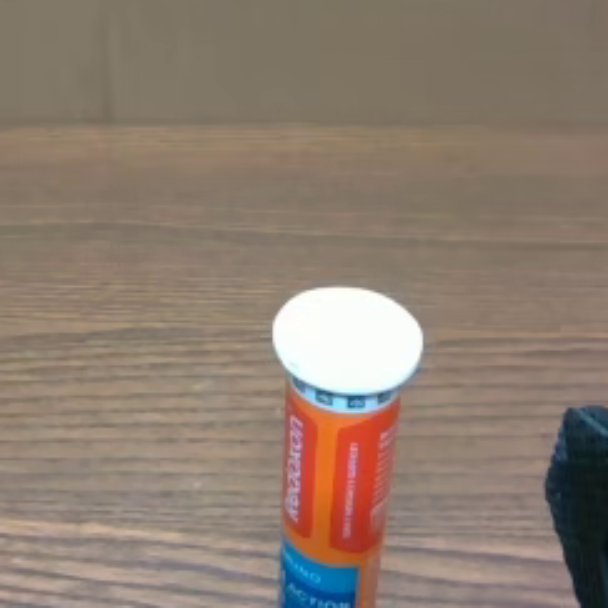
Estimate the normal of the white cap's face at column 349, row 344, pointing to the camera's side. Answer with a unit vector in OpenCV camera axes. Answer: x=0.04, y=-0.75, z=-0.66
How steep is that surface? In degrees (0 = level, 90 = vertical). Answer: 5°
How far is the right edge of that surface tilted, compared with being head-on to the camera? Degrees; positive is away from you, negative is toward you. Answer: 6
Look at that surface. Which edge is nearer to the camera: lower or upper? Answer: Lower
